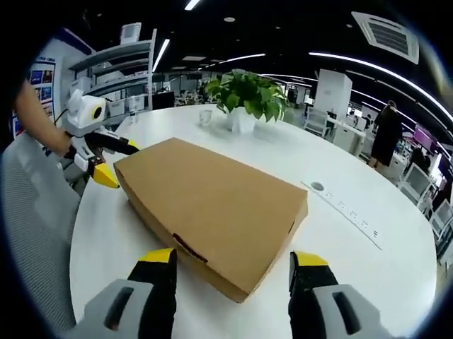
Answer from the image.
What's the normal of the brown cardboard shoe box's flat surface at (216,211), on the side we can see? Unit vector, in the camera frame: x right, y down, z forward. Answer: (0.03, -0.86, -0.51)
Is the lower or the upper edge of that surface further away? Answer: Upper
